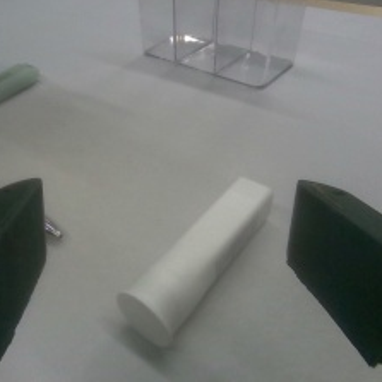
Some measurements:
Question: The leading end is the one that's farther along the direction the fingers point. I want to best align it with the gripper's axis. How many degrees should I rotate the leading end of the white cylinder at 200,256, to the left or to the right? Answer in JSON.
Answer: {"turn": "left", "degrees": 43}

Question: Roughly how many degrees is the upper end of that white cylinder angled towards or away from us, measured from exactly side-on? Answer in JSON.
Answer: {"direction": "away", "degrees": 35}

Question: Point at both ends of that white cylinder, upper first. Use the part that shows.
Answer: 262,182 and 136,332

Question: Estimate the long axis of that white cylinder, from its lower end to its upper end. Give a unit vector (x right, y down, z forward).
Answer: x=0.55, y=-0.55, z=0.63

